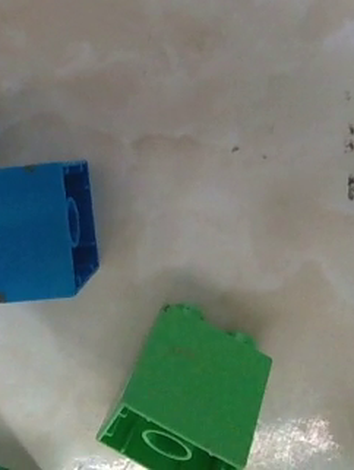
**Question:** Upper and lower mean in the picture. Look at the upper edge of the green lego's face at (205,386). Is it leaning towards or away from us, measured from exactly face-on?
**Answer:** Away.

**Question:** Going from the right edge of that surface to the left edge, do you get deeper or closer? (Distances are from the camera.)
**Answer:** Closer.

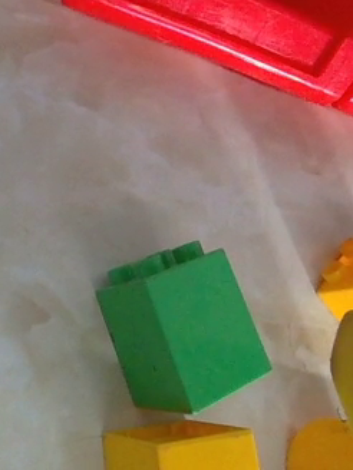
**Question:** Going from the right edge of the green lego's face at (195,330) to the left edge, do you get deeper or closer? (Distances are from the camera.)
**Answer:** Closer.

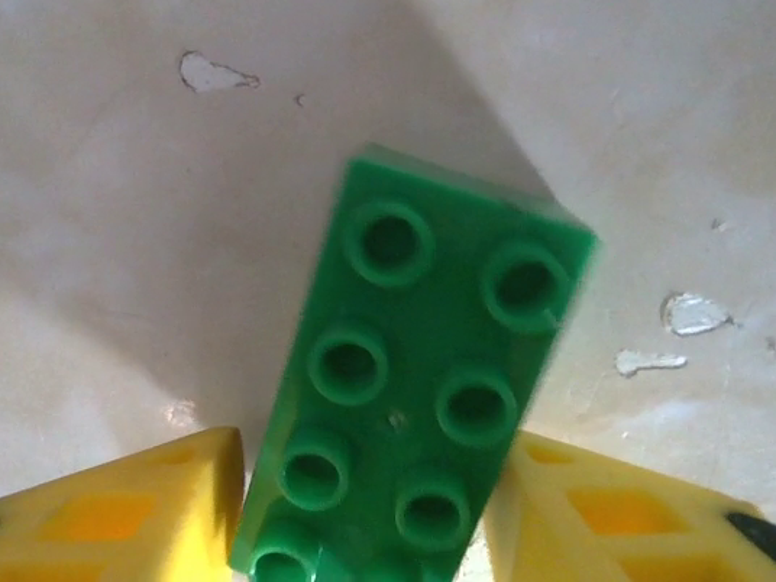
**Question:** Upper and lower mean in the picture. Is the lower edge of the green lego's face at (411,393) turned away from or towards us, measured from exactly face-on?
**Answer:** Away.

